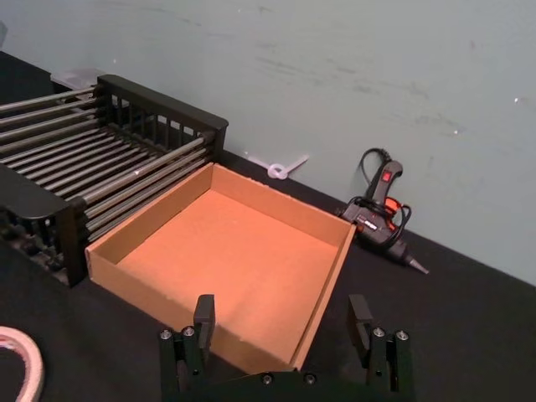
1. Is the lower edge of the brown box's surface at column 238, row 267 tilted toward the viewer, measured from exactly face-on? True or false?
True
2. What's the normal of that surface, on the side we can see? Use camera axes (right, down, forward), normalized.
x=0.22, y=-0.79, z=-0.57
